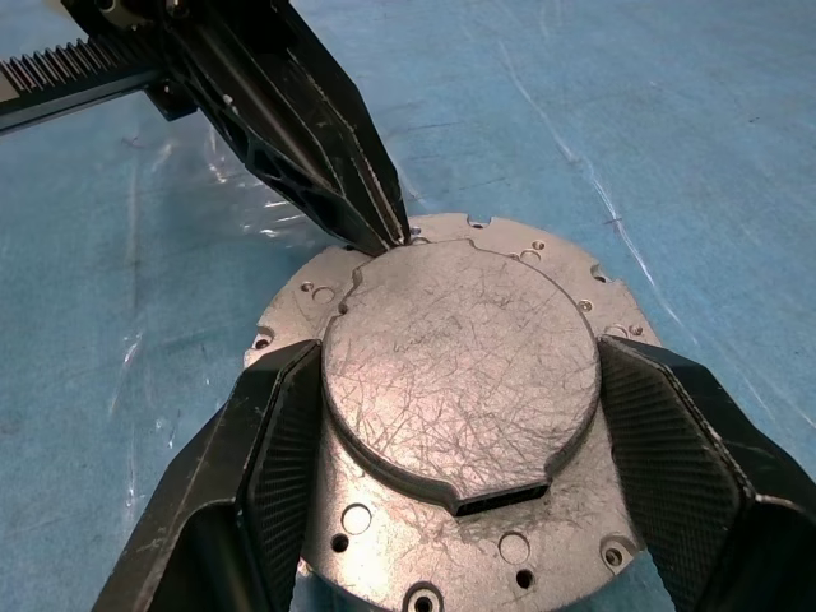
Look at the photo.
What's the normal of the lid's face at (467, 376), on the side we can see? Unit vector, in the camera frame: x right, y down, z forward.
(-0.01, -0.61, -0.79)

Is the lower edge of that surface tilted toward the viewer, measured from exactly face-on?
yes

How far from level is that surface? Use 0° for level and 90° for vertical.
1 degree

